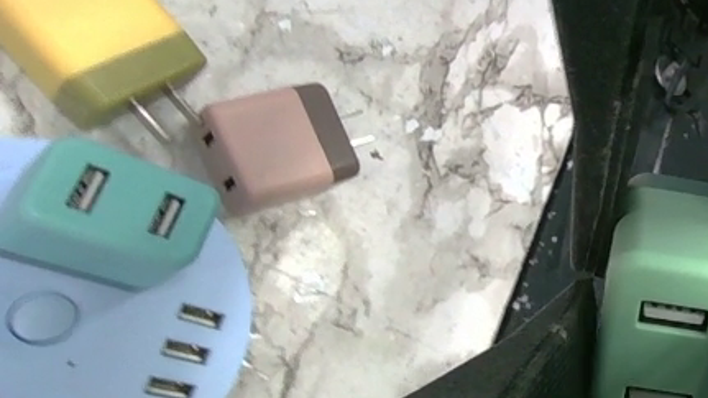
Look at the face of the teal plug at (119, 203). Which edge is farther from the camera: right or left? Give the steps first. Normal (right, down, forward): (0.41, -0.21, -0.89)
Result: right
